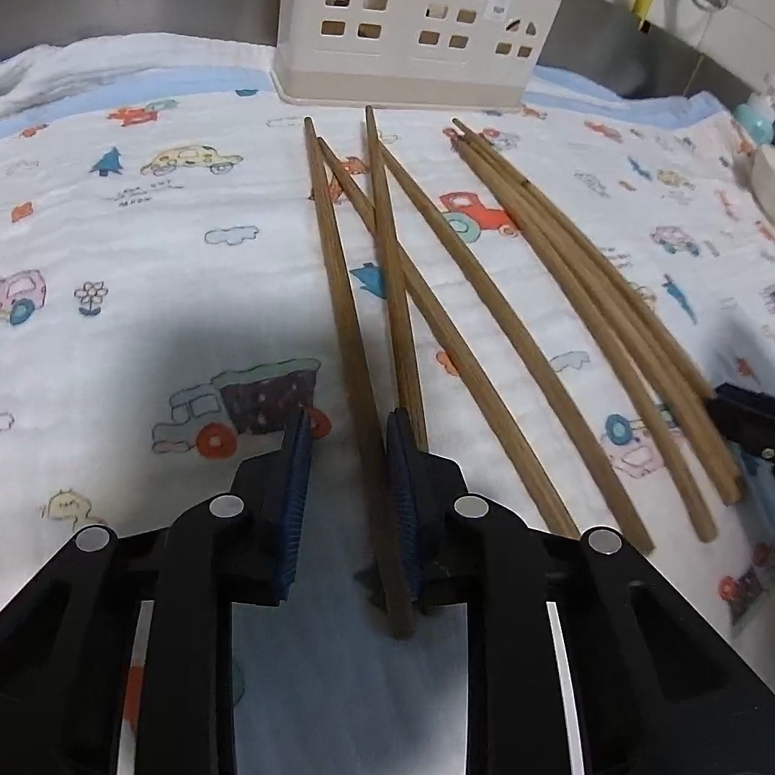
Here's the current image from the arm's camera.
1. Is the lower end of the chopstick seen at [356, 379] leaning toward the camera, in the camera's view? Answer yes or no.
Yes
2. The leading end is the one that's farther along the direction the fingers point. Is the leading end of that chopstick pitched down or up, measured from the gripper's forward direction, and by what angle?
38° up
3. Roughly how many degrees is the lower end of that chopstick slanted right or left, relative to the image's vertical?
11° right
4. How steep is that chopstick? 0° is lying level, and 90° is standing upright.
1°
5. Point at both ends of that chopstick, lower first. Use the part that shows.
[405, 638] and [308, 117]
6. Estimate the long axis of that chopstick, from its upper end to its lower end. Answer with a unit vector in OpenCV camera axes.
[0.20, 0.88, -0.42]
